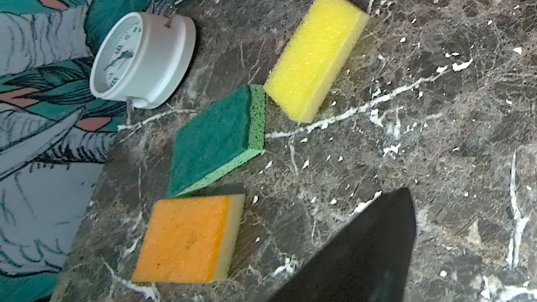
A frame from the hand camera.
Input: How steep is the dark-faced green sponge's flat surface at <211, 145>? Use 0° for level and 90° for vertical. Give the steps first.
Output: Normal (right, down, forward): (-0.83, -0.11, -0.54)
Up: (-0.84, -0.12, -0.54)
Result: 1°
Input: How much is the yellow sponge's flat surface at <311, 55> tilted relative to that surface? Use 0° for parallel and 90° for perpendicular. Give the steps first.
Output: Normal (right, down, forward): (-0.81, -0.10, -0.58)
Other normal: (-0.83, -0.11, -0.54)
Result: 2°
